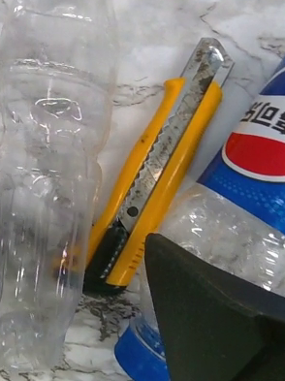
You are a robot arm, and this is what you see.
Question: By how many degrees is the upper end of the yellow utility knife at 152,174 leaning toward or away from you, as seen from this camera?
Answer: away by 4 degrees

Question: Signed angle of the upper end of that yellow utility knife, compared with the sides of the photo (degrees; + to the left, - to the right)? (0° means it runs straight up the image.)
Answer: -26

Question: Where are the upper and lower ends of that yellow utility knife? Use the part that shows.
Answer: 216,39 and 93,296

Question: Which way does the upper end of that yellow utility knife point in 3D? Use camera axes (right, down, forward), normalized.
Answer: [0.42, -0.91, 0.02]

